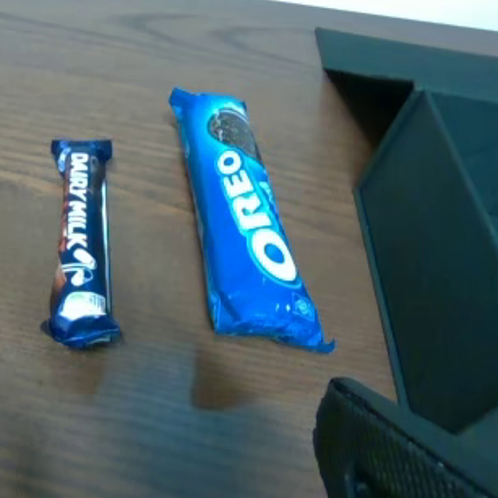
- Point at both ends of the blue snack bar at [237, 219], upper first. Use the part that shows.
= [200, 80] and [275, 363]
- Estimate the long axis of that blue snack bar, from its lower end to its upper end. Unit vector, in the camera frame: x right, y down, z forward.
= (-0.20, -0.81, 0.55)
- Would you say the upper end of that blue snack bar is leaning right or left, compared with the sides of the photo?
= Left
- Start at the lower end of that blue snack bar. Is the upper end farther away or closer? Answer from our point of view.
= Farther away
